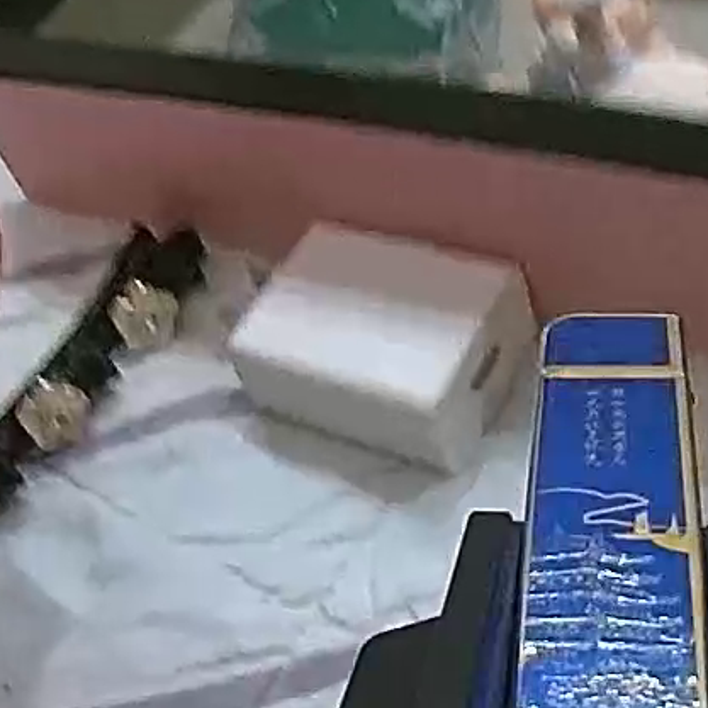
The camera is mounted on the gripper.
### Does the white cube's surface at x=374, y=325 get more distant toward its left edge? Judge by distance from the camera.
Yes

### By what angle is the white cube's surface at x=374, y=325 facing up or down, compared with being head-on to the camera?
39 degrees up

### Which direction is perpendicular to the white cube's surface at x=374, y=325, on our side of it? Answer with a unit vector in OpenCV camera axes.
[-0.28, -0.58, -0.76]

